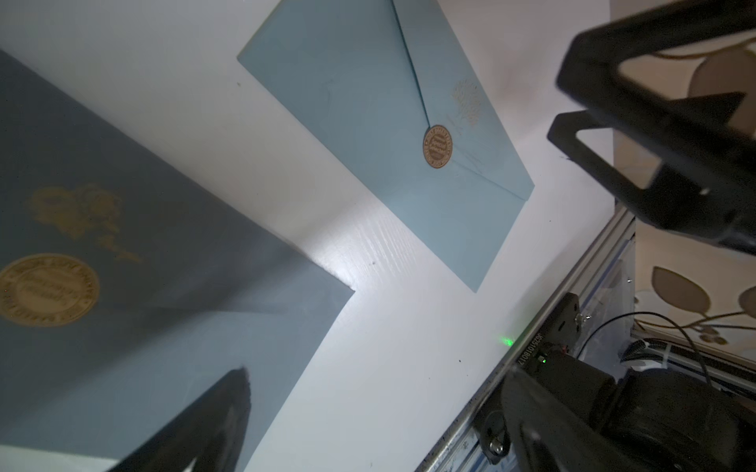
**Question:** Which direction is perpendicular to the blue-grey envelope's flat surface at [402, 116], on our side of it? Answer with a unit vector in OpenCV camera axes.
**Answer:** [0.53, 0.18, -0.83]

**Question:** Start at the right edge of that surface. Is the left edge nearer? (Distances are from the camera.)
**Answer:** yes

